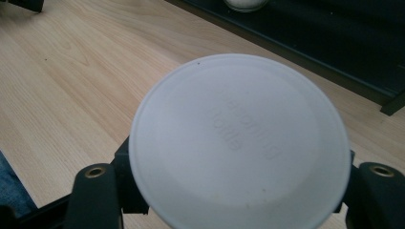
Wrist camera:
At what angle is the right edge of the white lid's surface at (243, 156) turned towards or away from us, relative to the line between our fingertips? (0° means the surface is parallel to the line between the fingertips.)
3° towards
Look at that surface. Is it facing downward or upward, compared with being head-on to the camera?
up
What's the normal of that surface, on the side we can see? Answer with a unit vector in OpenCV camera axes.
[-0.04, -0.49, -0.87]
